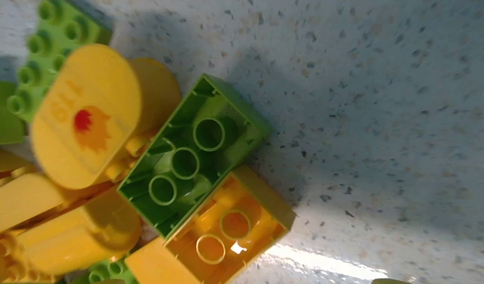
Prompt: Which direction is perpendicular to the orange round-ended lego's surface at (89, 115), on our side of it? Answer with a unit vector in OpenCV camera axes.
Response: (-0.26, 0.09, -0.96)

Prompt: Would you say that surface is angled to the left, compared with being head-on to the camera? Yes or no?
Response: Yes.

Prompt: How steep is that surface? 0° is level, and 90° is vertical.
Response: 1 degree.

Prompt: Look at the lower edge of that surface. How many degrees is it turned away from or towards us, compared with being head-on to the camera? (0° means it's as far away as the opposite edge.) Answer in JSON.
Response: {"direction": "away", "degrees": 4}

